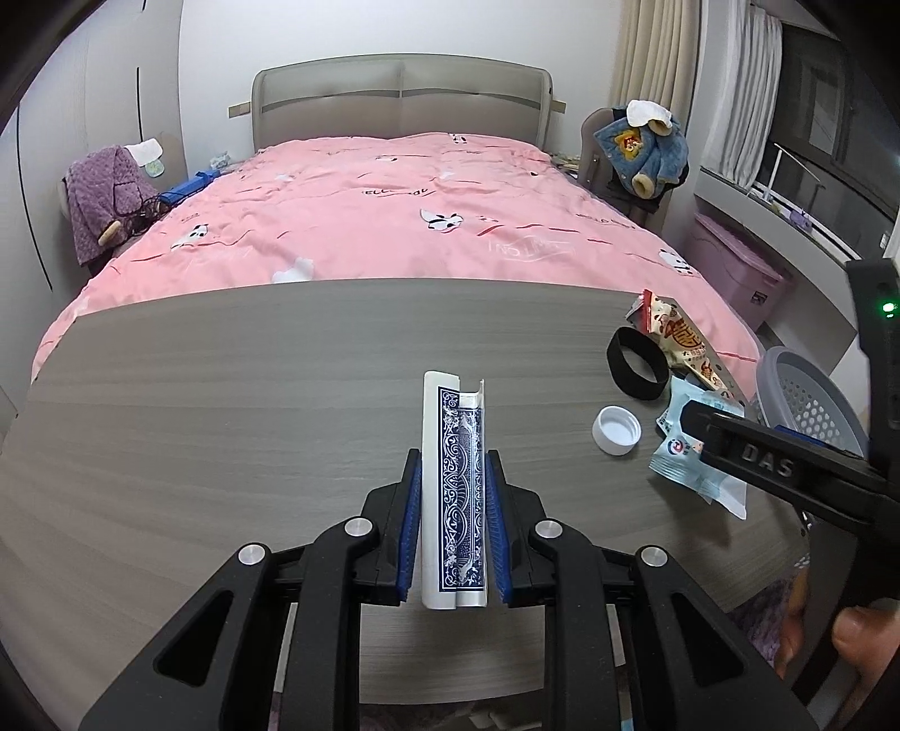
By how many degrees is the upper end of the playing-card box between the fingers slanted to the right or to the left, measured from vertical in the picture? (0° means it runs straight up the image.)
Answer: 1 deg to the left
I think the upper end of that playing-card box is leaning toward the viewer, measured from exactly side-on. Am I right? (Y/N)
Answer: N
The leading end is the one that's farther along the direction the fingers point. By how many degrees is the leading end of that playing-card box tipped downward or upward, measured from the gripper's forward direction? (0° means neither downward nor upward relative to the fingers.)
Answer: 42 deg upward
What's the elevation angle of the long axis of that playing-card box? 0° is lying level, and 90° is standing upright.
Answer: 10 deg
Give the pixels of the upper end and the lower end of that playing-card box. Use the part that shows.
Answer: <452, 370> and <455, 610>
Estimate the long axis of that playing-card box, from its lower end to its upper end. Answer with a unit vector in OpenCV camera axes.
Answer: x=-0.01, y=-0.81, z=0.58
